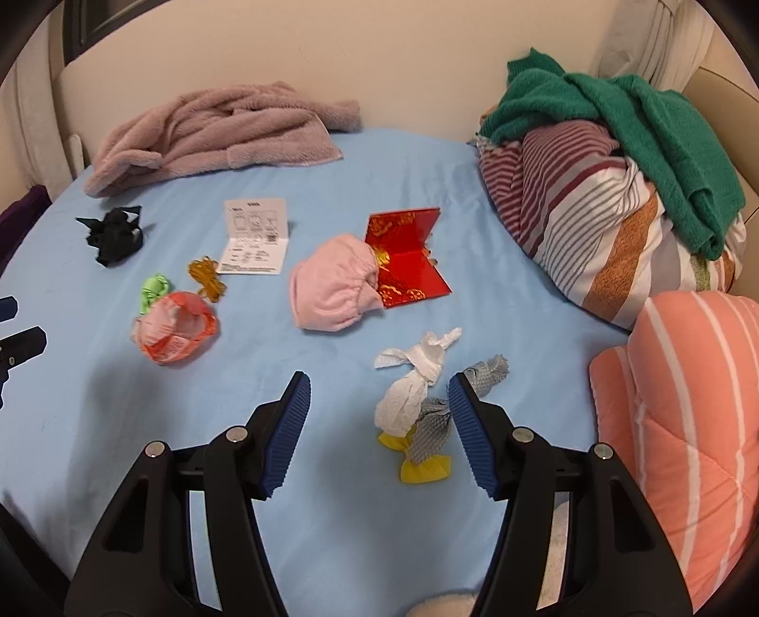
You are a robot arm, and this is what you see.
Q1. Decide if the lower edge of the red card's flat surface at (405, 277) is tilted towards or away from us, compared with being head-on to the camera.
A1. Towards.

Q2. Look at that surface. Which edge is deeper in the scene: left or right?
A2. Right.

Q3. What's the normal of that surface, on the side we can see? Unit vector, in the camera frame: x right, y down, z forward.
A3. [0.09, -0.64, -0.76]

